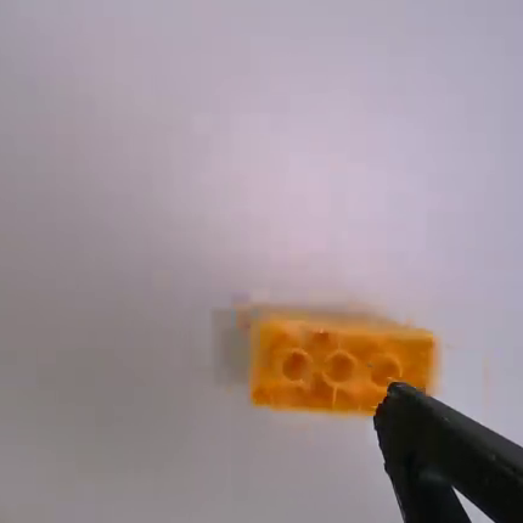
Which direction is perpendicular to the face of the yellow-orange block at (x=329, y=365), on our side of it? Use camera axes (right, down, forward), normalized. (0.22, 0.11, -0.97)
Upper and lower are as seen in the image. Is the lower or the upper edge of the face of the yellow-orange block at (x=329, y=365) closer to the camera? the upper edge
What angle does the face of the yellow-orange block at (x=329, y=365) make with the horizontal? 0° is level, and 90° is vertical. 2°
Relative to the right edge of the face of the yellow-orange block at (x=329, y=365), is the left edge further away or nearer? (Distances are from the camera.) nearer
